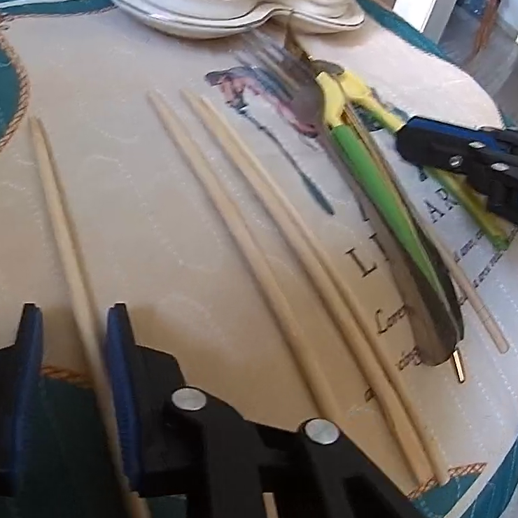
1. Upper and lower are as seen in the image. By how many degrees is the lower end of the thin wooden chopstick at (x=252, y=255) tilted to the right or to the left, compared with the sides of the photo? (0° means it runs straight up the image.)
right by 29 deg
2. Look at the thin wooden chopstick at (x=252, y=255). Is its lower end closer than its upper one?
yes
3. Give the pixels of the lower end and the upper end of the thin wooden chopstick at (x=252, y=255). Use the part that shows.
(x=335, y=425) and (x=151, y=92)
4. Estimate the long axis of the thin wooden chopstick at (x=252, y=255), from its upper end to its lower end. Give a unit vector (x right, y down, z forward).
(0.48, 0.82, -0.31)
